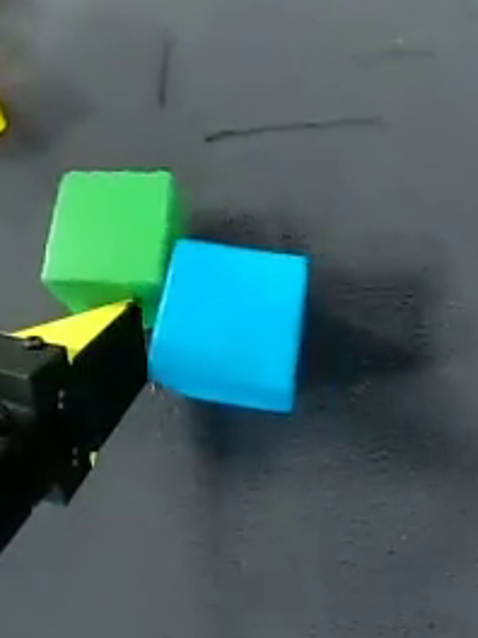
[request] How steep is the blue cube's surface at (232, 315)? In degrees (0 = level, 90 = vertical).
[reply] 1°.
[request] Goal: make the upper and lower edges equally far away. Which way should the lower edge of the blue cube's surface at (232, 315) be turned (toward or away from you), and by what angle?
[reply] Turn it 18° away from me.
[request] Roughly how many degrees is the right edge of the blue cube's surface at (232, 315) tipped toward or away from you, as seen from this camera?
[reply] 5° toward.
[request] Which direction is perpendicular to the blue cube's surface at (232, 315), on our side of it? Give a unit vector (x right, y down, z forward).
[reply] (-0.07, -0.30, -0.95)
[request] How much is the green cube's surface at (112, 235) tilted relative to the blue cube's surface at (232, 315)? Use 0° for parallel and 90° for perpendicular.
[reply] 2°.
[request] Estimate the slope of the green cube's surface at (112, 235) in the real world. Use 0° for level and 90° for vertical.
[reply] 2°.
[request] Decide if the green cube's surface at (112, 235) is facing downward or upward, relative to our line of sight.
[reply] Up.
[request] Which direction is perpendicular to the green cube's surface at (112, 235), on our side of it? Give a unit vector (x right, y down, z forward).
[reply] (-0.07, -0.34, -0.94)
